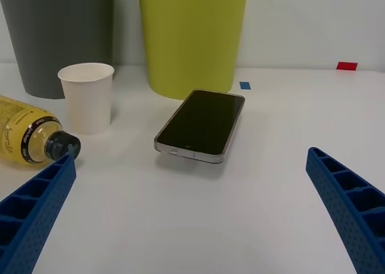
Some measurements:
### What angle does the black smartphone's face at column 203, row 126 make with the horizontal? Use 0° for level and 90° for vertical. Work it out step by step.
Normal (right, down, forward): [0.04, -0.84, -0.54]
Up: [0.02, -0.85, -0.53]
Result: 1°.

